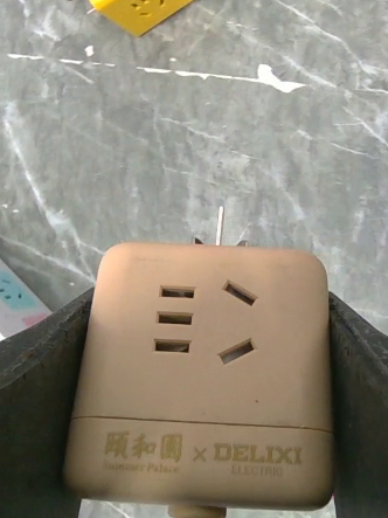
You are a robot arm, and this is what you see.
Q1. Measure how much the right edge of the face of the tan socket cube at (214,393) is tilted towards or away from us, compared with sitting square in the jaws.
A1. 1 degree away

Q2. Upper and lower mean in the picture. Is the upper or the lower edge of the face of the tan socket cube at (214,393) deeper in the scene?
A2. upper

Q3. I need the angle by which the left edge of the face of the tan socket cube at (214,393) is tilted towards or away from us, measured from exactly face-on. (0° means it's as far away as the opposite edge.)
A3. 1 degree away

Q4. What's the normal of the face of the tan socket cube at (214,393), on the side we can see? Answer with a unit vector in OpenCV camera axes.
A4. x=-0.05, y=-0.47, z=-0.88

